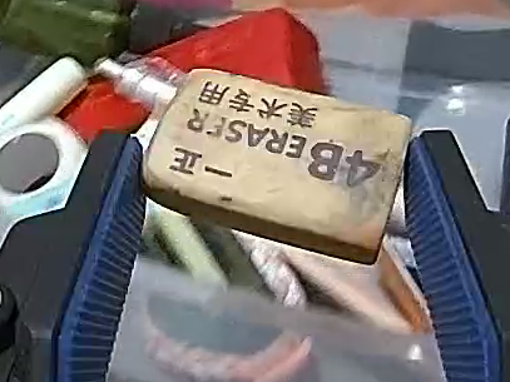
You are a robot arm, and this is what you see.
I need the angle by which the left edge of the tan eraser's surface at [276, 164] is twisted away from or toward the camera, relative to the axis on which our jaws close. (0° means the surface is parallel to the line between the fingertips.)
away by 4 degrees
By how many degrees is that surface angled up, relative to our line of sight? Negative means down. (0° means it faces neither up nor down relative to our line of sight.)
26
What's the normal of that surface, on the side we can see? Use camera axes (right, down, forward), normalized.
[-0.07, -0.41, -0.91]
